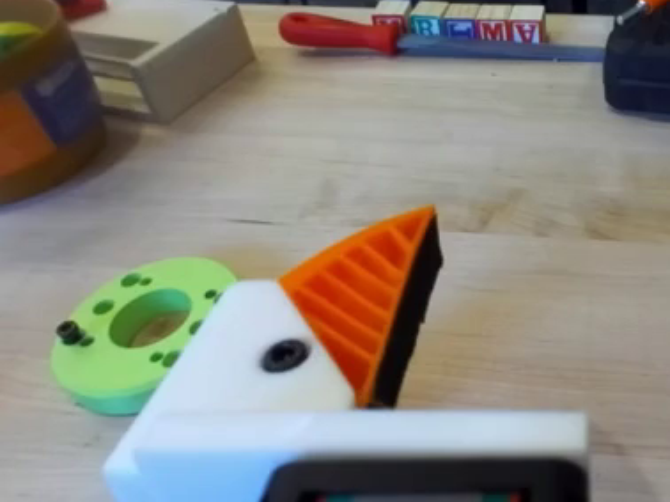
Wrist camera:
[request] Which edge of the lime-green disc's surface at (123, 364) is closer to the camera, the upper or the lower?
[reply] the lower edge
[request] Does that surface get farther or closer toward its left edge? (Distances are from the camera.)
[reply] farther
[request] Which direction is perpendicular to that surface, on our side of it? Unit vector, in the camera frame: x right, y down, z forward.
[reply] [-0.23, -0.69, -0.68]
